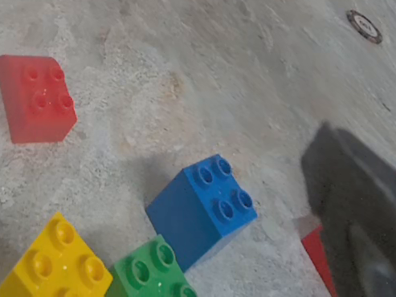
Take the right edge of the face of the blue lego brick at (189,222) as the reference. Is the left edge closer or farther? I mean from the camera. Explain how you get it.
Normal (right, down, forward): x=-0.57, y=0.23, z=-0.79
Result: farther
